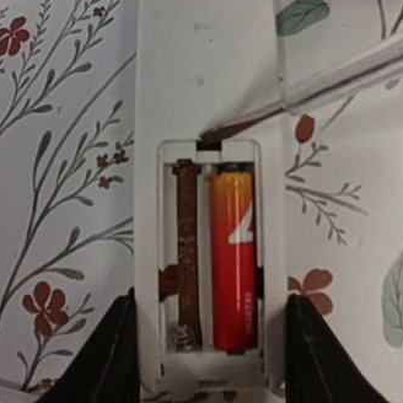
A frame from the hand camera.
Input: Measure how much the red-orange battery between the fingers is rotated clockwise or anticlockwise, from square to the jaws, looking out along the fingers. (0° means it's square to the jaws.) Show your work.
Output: Ends: upper (x=232, y=165); lower (x=232, y=352)
Axis, lower to upper (right, down, forward): x=0.00, y=-1.00, z=-0.02
Fingers: x=0.02, y=-0.63, z=0.78
Result: 0°
